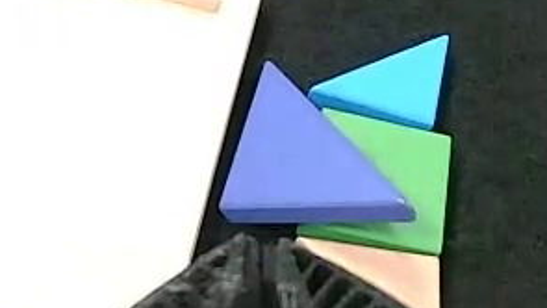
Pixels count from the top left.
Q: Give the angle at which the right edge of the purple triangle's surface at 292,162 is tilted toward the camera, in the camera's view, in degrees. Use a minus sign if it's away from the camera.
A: 4
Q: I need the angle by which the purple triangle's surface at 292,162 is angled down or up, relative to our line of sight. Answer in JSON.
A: {"direction": "up", "degrees": 33}
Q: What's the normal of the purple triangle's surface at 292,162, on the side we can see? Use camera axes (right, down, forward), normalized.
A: (-0.08, -0.55, -0.83)
